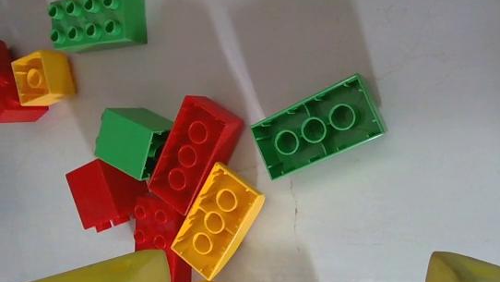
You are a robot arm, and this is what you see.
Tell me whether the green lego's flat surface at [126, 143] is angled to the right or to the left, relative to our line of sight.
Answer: left
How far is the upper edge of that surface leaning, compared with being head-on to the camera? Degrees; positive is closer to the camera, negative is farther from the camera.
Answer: 7
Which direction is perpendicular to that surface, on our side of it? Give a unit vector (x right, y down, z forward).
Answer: x=-0.45, y=0.08, z=-0.89
